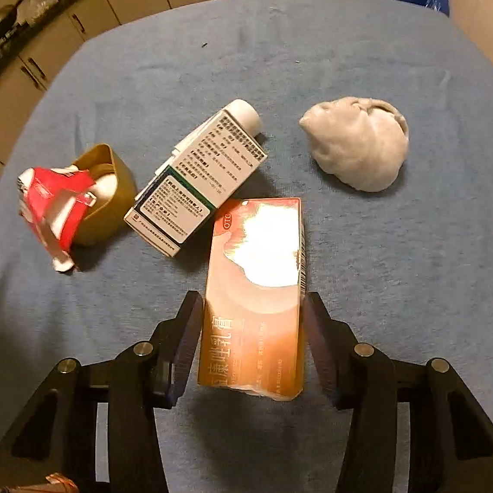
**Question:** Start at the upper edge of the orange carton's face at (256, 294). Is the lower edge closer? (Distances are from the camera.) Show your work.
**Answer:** Normal (right, down, forward): (-0.24, -0.33, -0.91)
Result: Yes.

